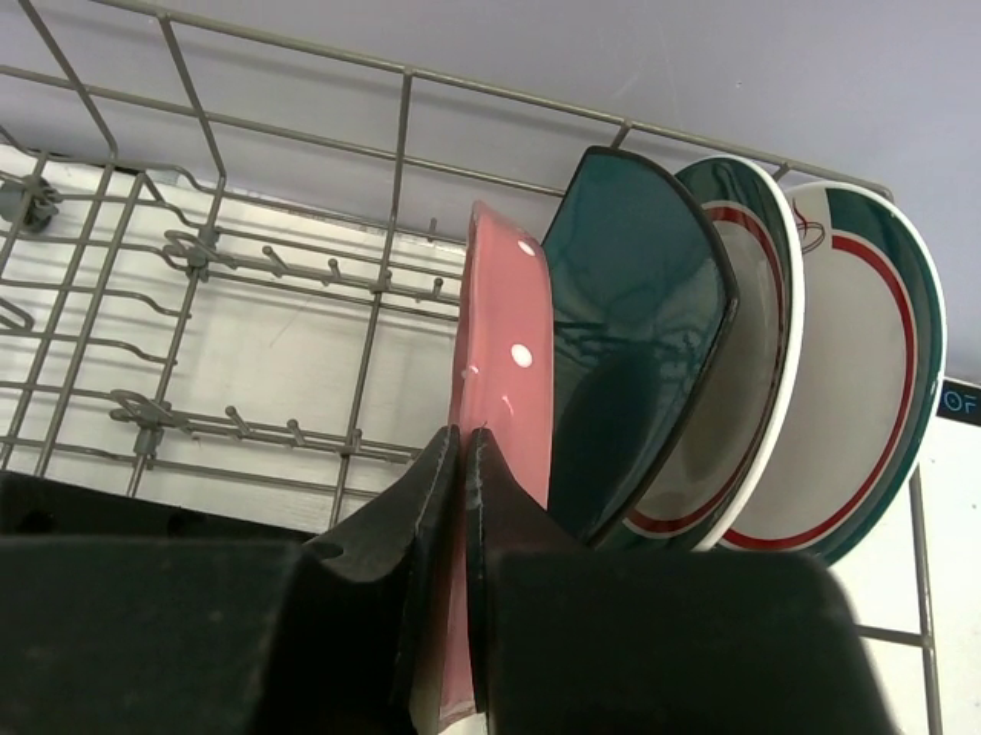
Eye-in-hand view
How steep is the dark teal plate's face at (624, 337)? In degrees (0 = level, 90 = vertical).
78 degrees

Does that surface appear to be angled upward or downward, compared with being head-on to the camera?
up

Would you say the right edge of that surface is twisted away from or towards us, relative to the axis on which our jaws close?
towards

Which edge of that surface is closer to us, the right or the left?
right

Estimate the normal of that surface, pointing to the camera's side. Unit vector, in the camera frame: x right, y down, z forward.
[-0.92, -0.20, -0.34]

